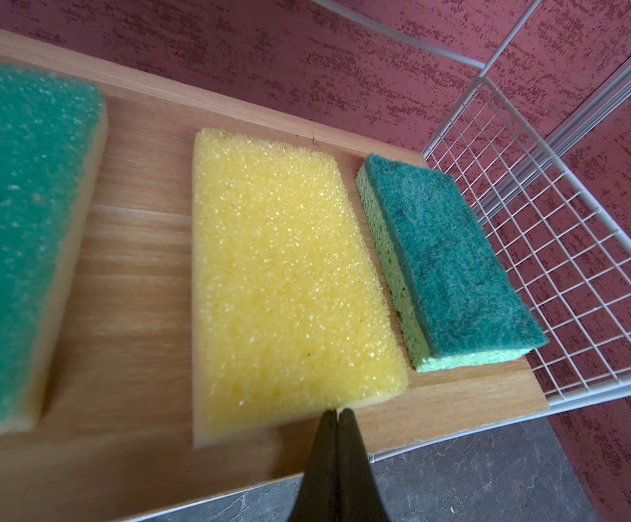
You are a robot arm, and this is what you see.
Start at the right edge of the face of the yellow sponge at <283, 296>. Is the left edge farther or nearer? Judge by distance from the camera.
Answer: Nearer.
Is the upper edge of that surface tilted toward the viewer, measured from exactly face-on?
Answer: No.
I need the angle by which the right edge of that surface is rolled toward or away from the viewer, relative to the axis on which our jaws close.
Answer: Away by 22°.
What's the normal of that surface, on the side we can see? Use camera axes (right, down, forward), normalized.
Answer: (0.33, -0.55, -0.77)
